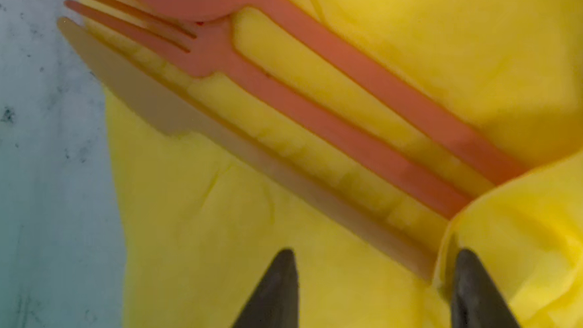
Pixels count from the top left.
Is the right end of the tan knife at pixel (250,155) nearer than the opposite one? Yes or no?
yes
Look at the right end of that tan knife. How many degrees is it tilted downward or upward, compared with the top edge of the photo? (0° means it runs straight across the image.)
31 deg down
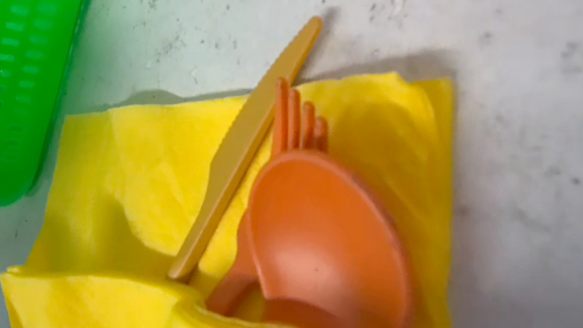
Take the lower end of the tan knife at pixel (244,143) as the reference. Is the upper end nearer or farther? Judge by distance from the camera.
nearer
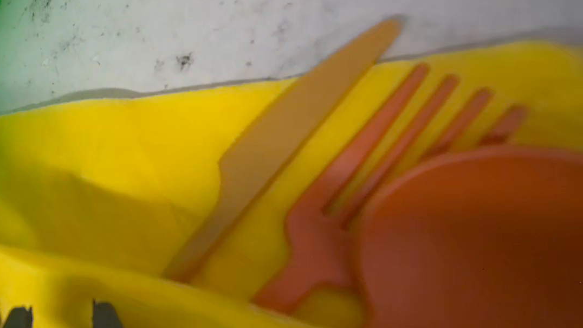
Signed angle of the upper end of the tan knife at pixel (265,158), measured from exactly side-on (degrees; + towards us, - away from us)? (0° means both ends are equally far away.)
-1
